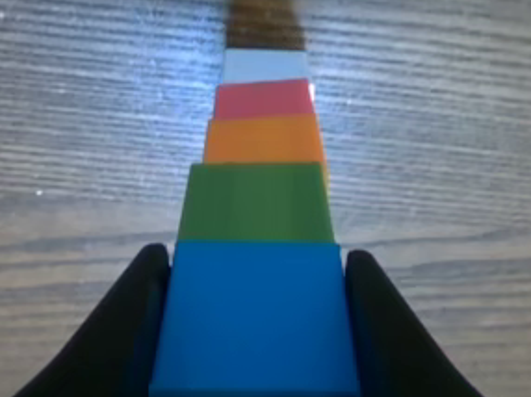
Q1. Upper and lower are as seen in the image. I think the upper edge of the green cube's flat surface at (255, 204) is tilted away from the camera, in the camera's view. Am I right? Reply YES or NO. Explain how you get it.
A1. Normal (right, down, forward): x=-0.02, y=-0.80, z=-0.59
Result: YES

